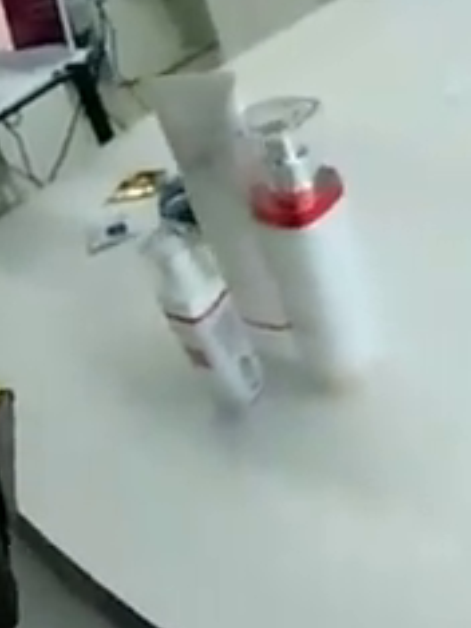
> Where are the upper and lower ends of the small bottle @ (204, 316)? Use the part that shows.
(159, 227) and (252, 404)
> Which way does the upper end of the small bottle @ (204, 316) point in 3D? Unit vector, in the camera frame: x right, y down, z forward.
[-0.36, -0.76, -0.54]
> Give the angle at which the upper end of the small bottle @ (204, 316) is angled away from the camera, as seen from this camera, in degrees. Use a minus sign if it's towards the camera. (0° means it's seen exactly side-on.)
-33
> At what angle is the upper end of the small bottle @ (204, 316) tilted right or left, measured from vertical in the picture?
28 deg left
